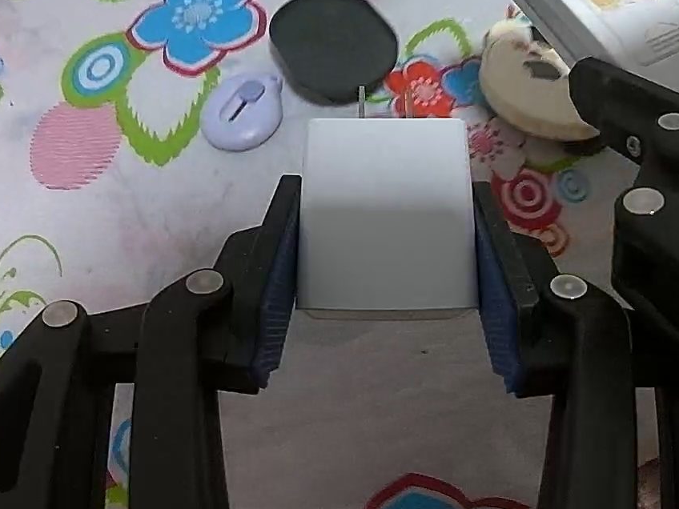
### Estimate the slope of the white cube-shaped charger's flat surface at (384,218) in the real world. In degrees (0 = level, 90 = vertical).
8°

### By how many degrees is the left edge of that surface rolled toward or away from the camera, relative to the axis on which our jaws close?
away by 2°

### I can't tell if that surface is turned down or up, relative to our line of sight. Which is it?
up

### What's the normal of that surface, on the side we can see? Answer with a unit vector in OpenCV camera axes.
(-0.09, -0.24, -0.97)

